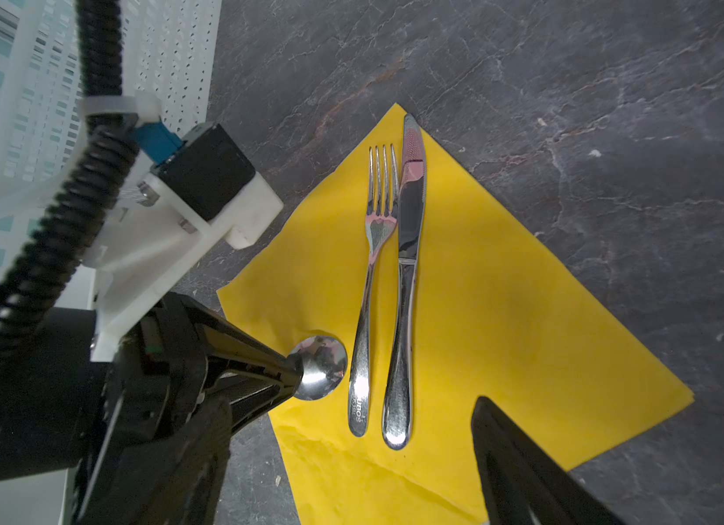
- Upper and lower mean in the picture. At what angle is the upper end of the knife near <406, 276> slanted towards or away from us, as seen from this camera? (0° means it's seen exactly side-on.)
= 7° away from us
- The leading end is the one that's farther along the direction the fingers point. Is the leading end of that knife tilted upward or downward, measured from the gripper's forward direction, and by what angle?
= 54° upward
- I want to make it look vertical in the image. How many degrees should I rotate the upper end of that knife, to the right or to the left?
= Turn it 4° to the left
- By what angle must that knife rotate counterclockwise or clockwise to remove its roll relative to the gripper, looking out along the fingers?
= Turn it 7° counterclockwise
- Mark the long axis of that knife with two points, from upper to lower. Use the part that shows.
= <417, 113> and <395, 449>
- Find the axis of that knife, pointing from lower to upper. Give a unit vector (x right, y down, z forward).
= [0.09, -0.99, 0.12]
